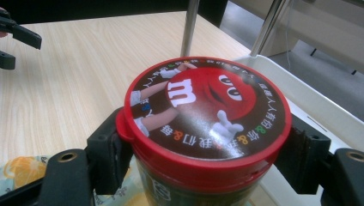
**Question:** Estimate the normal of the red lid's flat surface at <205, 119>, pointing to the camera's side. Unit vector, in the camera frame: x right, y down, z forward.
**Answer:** [0.05, -0.72, -0.69]

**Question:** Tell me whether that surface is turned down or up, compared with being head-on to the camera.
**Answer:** Up

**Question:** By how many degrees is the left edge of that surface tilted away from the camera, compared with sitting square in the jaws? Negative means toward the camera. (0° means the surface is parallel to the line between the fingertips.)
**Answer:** -2

